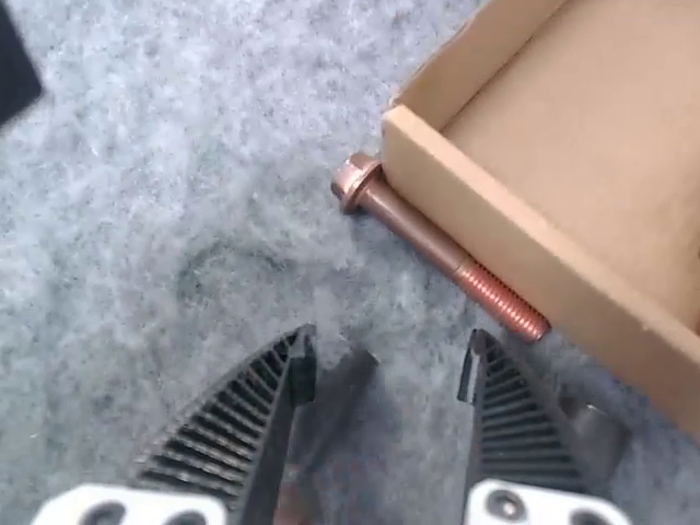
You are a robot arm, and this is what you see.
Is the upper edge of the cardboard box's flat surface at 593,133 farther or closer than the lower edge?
Farther
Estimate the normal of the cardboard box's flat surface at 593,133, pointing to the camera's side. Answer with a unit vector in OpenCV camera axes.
x=-0.04, y=-0.34, z=-0.94
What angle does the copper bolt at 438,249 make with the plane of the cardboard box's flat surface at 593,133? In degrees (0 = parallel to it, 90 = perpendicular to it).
4°
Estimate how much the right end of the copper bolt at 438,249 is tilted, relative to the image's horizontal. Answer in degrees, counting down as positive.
40
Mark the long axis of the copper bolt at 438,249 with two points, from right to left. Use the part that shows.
543,336 and 340,167
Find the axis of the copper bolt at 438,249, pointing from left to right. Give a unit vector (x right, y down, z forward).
x=0.74, y=0.65, z=-0.18
